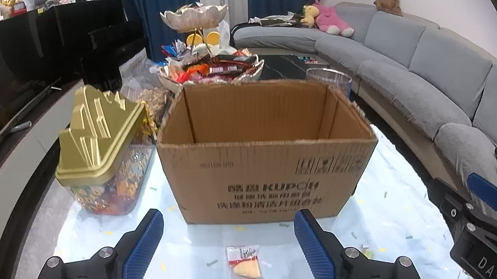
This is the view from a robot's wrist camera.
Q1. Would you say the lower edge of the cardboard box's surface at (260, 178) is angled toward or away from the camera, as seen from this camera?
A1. Away from the camera

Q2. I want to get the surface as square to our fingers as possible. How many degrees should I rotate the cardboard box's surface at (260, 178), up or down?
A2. Turn it up by 28°

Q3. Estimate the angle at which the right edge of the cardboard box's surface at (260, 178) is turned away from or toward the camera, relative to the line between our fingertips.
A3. Toward the camera by 2°

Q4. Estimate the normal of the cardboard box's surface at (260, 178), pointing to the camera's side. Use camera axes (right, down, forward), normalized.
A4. [0.05, 0.62, -0.78]

